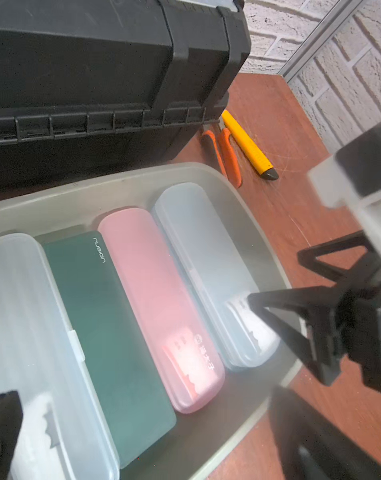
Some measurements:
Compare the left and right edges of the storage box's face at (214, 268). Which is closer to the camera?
left
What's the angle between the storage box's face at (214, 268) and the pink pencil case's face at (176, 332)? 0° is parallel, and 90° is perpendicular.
1°
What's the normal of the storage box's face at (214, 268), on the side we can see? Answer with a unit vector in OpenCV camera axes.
[0.49, -0.39, -0.78]
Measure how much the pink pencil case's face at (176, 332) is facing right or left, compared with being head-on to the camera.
27° right
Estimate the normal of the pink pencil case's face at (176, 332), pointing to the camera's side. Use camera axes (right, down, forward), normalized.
[0.48, -0.41, -0.77]
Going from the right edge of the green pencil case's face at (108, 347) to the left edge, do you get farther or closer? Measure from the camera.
closer
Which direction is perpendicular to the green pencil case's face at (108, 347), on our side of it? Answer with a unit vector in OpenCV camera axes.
[0.58, -0.43, -0.69]
